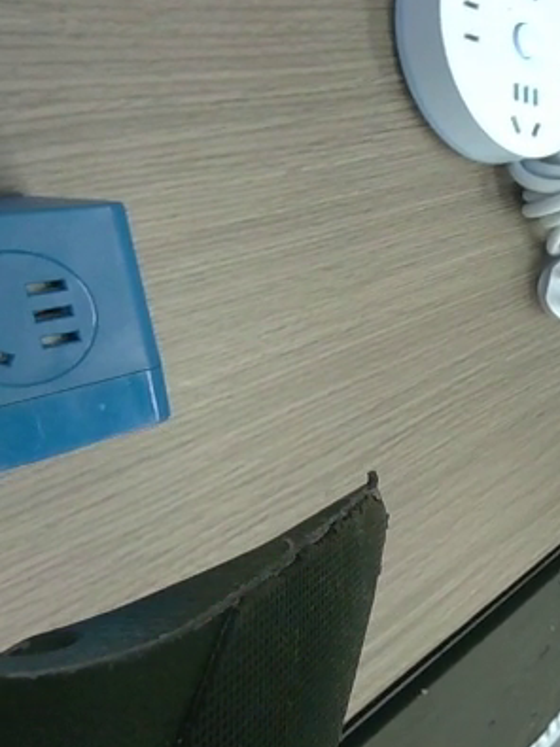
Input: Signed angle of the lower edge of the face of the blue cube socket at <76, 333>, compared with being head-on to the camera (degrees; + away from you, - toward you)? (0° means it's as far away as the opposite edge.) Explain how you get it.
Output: Normal (right, down, forward): [0.54, 0.09, -0.84]
Result: 4
